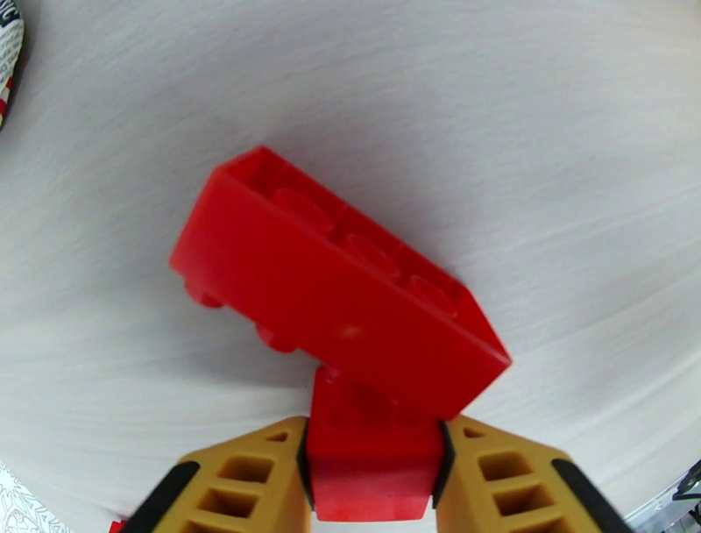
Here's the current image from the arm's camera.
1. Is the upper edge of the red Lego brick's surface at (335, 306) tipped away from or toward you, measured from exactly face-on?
toward
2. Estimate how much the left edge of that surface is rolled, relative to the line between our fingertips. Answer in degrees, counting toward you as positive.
3
